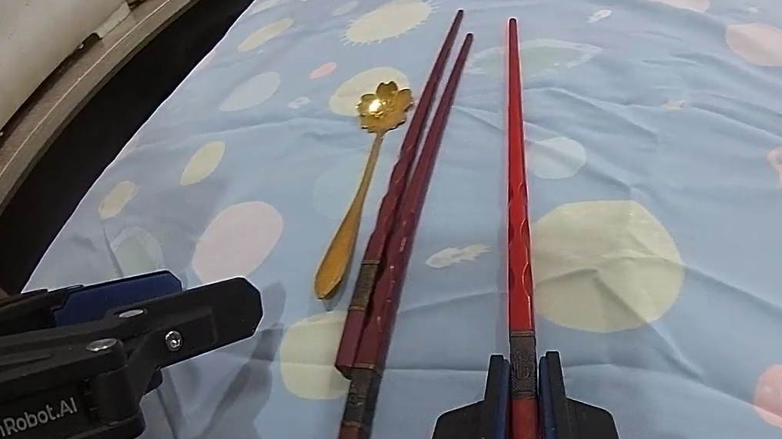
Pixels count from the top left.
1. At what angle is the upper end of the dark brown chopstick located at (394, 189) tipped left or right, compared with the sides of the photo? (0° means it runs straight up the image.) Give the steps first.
Ends: upper (462, 10); lower (342, 374)
Result: 18 deg right
